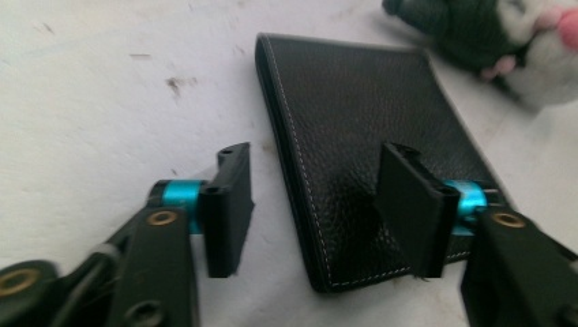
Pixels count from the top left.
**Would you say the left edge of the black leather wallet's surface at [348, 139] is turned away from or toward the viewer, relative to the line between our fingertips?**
toward

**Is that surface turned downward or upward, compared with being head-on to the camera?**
up

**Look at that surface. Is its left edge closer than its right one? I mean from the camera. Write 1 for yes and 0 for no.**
1

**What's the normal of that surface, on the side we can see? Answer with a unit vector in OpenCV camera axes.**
(0.30, -0.47, -0.83)

